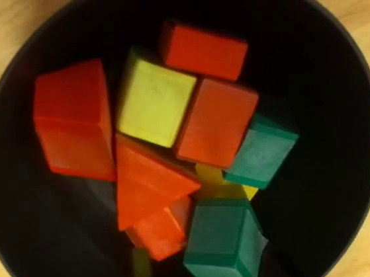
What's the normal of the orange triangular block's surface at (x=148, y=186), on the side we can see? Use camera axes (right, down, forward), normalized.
x=0.12, y=0.36, z=-0.93
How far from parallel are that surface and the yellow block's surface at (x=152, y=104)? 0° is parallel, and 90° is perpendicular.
2 degrees
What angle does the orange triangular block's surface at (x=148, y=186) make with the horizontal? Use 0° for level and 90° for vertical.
5 degrees
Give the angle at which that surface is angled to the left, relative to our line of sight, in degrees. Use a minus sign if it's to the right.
-3
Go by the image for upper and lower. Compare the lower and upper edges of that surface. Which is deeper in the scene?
the lower edge
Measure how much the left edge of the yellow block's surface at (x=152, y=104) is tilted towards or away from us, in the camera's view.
towards us by 3 degrees
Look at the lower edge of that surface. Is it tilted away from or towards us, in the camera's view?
away from us
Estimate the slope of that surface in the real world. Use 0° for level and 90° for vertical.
7 degrees
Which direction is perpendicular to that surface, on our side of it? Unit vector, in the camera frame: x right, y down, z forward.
x=0.10, y=0.39, z=-0.92
